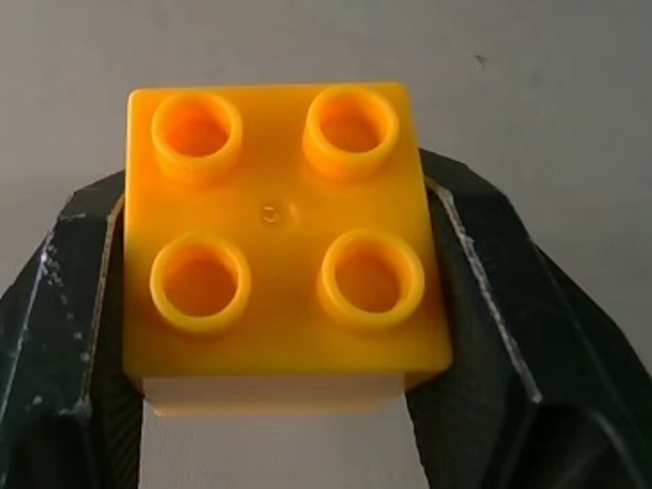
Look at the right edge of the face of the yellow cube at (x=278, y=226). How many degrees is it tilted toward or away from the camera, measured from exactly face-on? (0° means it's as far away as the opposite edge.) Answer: away from the camera by 3 degrees
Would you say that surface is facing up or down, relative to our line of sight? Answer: up
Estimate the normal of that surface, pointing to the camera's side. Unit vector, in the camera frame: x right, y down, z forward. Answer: x=0.11, y=-0.31, z=-0.94
